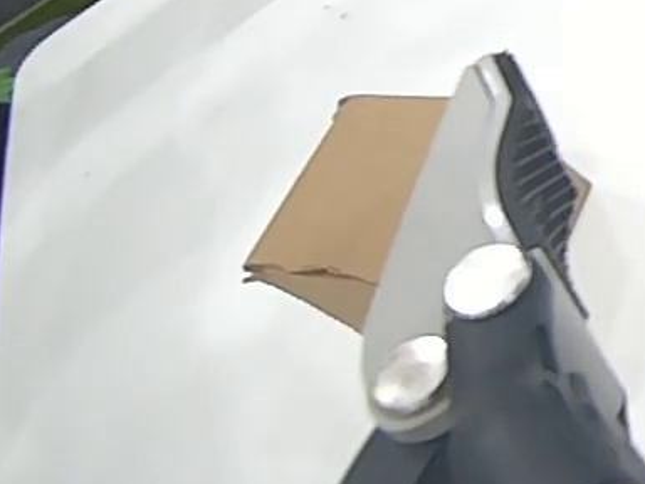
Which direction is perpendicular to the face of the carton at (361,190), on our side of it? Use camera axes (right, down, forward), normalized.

(-0.71, -0.38, -0.60)

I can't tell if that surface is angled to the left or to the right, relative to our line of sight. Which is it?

left

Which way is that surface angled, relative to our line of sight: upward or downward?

up

